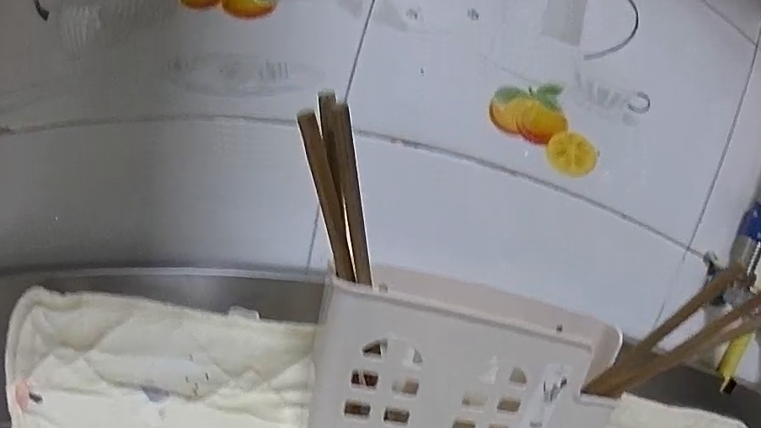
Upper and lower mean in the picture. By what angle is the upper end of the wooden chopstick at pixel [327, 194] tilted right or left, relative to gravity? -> Left by 23°
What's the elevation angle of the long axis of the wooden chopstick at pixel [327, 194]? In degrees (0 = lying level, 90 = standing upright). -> 61°
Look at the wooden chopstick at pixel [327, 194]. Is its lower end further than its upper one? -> Yes
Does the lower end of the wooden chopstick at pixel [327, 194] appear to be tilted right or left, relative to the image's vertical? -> Right
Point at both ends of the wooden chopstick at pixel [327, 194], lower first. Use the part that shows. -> [348, 280] and [305, 109]
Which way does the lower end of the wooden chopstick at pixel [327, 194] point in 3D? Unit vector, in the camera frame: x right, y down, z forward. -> x=0.15, y=0.88, z=0.44
